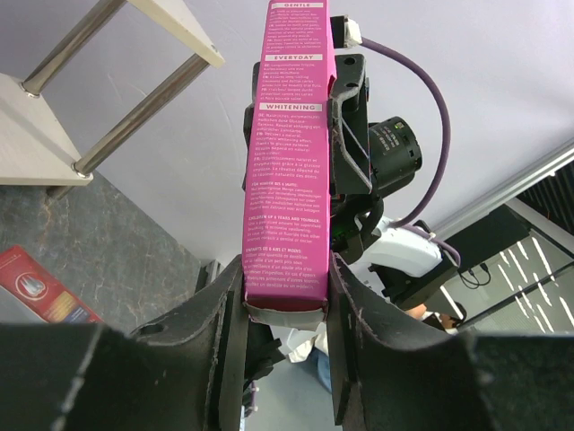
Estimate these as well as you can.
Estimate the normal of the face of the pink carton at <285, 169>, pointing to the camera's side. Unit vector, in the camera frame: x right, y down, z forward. [-0.04, -0.39, -0.92]
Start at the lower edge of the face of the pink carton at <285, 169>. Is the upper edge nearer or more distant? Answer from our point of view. more distant
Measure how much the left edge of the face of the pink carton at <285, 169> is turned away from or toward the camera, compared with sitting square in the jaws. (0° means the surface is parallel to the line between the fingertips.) away from the camera by 1 degree
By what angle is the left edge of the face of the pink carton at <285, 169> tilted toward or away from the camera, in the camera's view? away from the camera by 3 degrees
